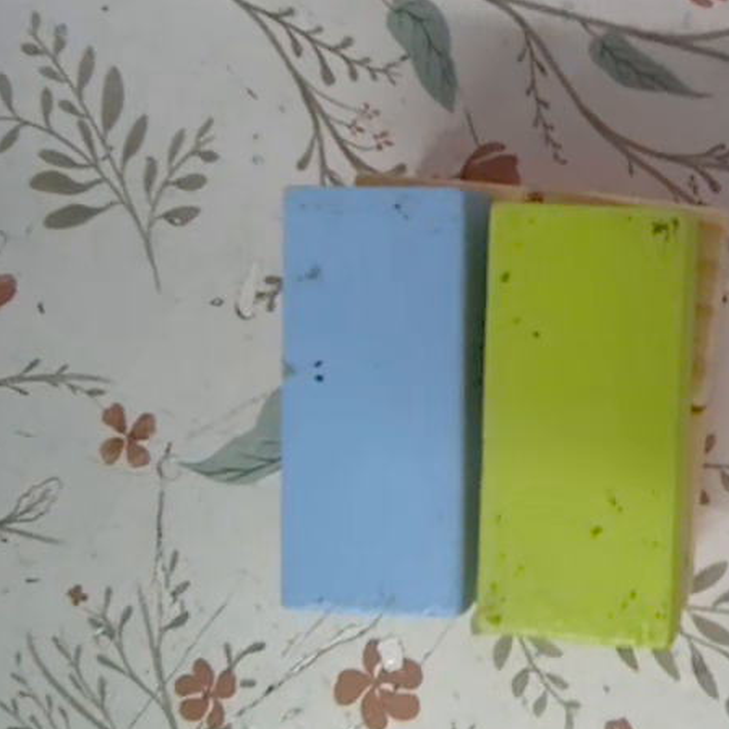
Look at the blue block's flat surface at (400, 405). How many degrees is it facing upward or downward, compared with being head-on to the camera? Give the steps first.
Normal (right, down, forward): x=-0.39, y=0.08, z=-0.92
Result: down by 7°
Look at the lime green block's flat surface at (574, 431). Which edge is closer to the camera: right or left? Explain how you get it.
Normal (right, down, forward): x=-0.39, y=0.09, z=-0.92
Result: right
